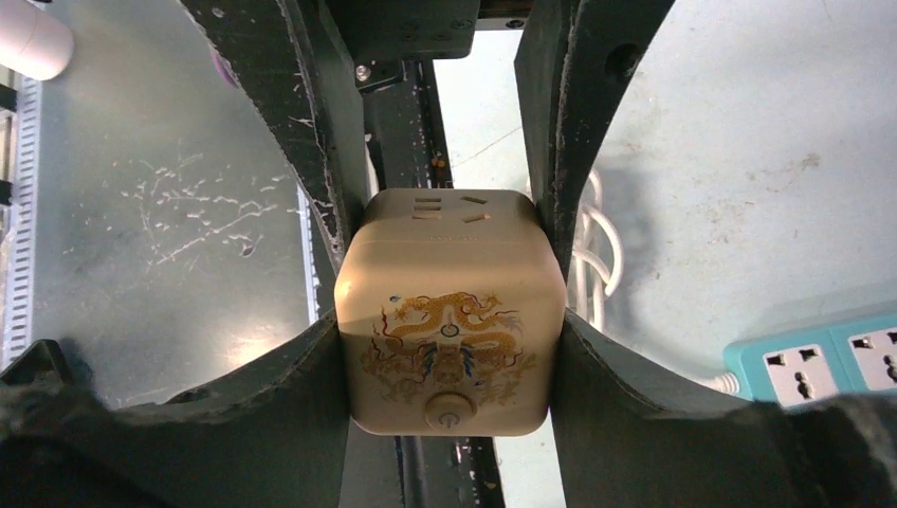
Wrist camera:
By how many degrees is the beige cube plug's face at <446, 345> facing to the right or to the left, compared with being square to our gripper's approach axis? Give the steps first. Normal (right, down, forward): (-0.01, 0.45, -0.89)
Fingers: (0.00, -0.77, 0.64)
Result: 0 degrees.
